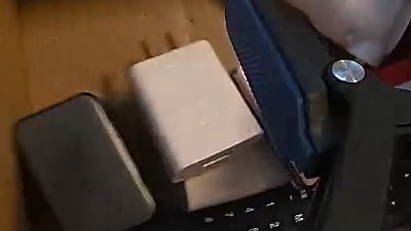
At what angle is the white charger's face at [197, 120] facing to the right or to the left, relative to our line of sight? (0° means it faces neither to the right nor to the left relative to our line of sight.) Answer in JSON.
{"direction": "right", "degrees": 4}
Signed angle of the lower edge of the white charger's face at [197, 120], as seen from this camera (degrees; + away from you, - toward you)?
-18
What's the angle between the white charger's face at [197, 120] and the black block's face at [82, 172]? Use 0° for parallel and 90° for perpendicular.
14 degrees
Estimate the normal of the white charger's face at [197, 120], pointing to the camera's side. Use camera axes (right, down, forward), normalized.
(0.08, -0.31, -0.95)
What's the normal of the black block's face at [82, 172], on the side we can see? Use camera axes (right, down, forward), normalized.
(0.11, -0.08, -0.99)
